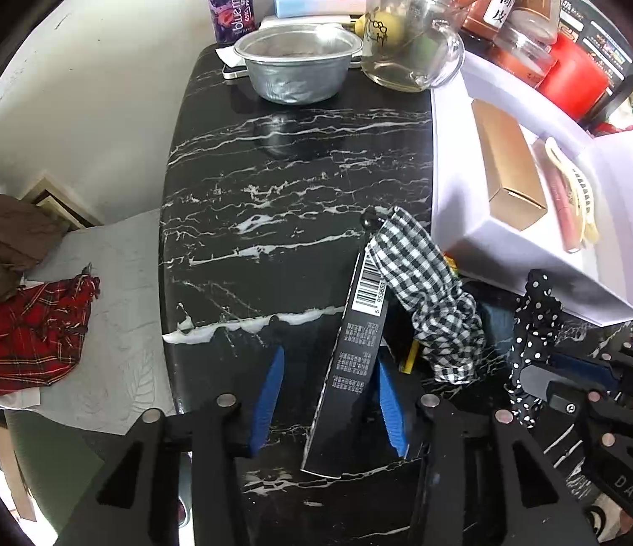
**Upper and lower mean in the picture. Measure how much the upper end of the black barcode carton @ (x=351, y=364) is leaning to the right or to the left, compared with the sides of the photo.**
14 degrees right

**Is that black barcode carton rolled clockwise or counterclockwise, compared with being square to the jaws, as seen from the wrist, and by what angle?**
15 degrees CW

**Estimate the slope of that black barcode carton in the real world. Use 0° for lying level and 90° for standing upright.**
2 degrees

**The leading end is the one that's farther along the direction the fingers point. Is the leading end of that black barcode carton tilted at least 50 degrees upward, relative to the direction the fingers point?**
yes

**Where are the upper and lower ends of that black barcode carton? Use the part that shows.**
(x=376, y=249) and (x=320, y=476)

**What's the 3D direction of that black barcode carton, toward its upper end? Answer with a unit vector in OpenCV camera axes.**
x=0.24, y=-0.94, z=0.25

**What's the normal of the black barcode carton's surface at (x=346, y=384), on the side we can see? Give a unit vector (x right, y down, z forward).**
x=0.03, y=-0.24, z=-0.97

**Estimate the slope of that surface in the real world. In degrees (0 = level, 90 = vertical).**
3 degrees

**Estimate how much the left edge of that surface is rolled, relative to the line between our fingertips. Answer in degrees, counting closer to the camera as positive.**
3

